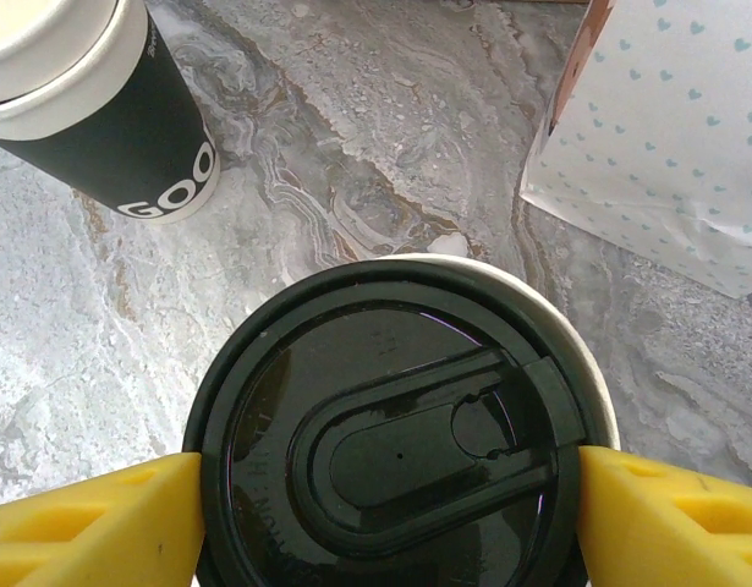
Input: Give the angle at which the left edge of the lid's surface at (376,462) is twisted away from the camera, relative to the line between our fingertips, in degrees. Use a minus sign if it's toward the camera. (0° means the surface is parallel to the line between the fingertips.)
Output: 5
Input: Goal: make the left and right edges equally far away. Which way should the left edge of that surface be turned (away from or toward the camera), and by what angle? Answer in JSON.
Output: {"turn": "toward", "degrees": 6}
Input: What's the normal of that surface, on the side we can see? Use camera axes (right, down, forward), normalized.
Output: [-0.11, -0.40, -0.91]
